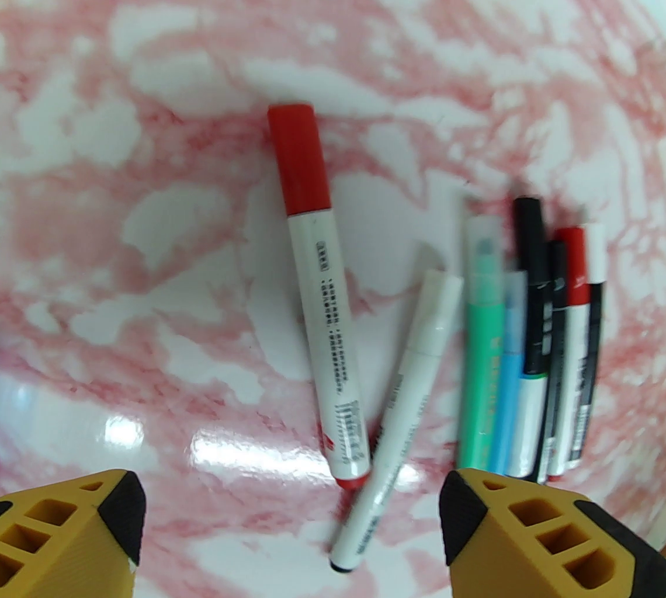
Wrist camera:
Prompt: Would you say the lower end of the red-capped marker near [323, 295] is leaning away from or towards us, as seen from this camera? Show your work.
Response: Ends: lower [351, 489]; upper [289, 103]
Axis, upper to lower (right, down, forward): (0.15, 0.97, 0.17)
Result: Away from us

